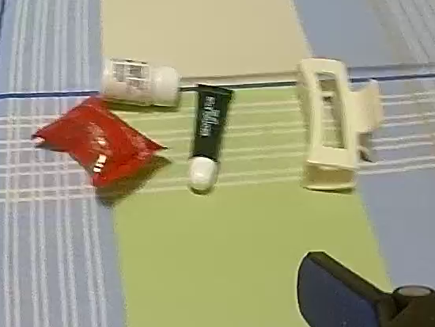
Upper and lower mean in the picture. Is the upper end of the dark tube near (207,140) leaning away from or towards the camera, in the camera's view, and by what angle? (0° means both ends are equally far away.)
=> Away by 43 deg.
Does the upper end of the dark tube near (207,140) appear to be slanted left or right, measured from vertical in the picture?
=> Right.
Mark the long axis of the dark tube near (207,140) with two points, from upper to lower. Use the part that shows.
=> (215,85) and (199,194)
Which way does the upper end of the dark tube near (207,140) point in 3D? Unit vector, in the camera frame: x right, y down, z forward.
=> [0.10, -0.76, 0.65]
